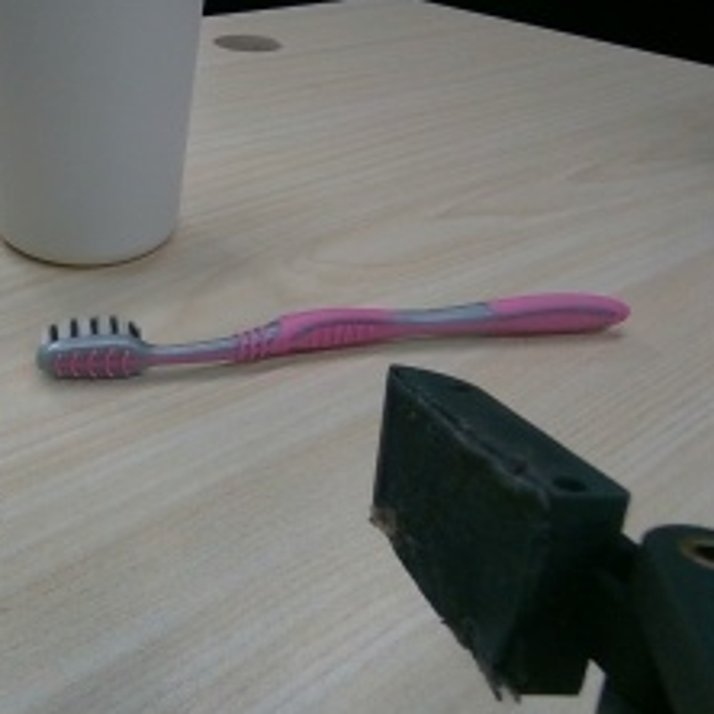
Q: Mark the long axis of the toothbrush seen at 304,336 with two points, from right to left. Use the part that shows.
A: 628,301 and 37,365
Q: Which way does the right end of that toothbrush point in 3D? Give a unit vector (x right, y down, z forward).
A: [0.88, -0.10, 0.47]
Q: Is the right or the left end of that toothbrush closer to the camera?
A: Left.
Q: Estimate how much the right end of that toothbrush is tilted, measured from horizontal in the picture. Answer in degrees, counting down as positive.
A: -6
